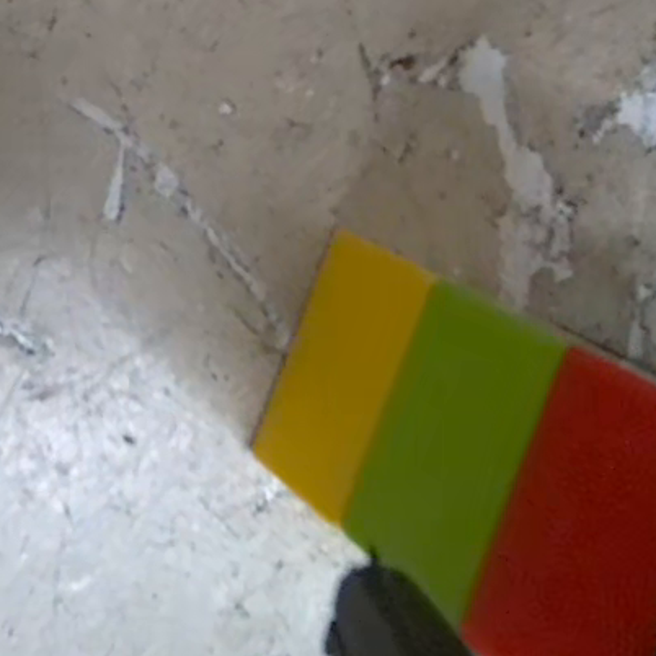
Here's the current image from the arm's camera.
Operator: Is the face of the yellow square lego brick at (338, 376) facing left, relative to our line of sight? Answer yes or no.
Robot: Yes.
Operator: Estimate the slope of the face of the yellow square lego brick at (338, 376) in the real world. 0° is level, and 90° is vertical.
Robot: 89 degrees.
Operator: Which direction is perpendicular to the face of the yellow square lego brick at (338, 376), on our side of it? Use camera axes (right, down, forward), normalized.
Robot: (-0.71, -0.22, -0.67)
